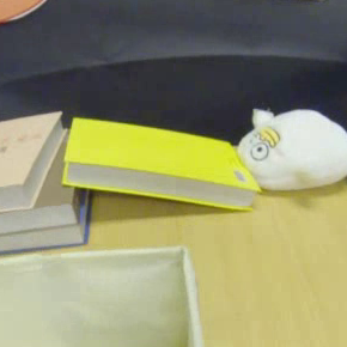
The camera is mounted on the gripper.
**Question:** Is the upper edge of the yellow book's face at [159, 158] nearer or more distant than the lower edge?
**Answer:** more distant

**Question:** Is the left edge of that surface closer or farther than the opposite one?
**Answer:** closer

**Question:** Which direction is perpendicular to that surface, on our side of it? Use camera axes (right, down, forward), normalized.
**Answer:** [0.29, -0.84, -0.45]

